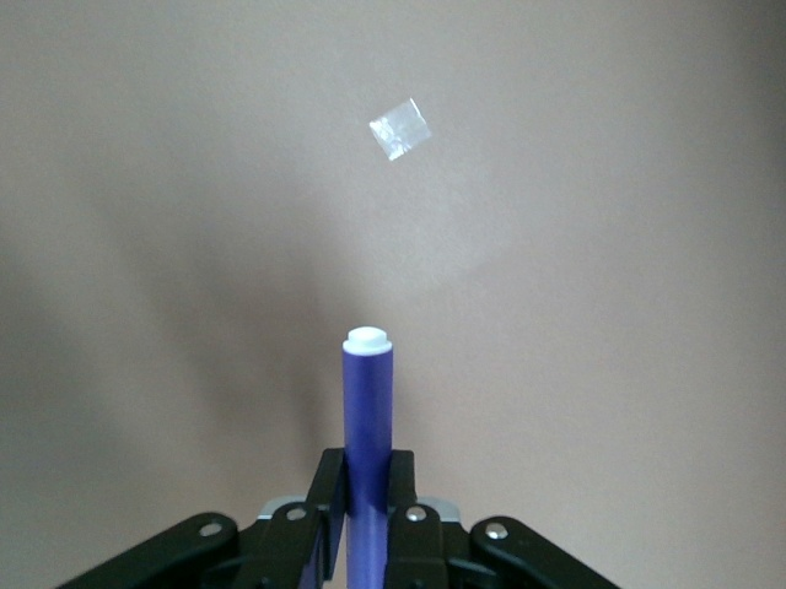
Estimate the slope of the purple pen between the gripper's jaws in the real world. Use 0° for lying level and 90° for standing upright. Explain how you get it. Ends: upper [366, 326]; lower [369, 588]
Axis, lower to upper (right, down, forward): [0.00, -0.98, -0.22]
Up: [0.08, 0.13, -0.99]
Result: 5°.
